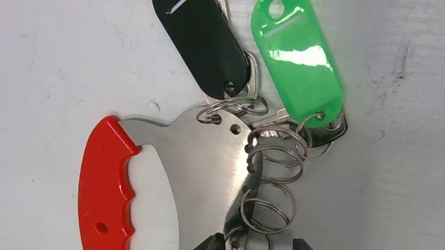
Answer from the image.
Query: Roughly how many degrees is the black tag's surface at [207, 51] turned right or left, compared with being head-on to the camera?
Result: 21 deg left.
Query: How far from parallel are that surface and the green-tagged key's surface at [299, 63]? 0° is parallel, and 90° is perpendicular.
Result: 5 deg.
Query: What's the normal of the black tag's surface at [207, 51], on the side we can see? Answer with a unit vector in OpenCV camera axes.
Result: x=-0.32, y=0.26, z=-0.91
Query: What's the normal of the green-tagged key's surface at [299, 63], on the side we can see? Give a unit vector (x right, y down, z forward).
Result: x=-0.33, y=0.18, z=-0.93
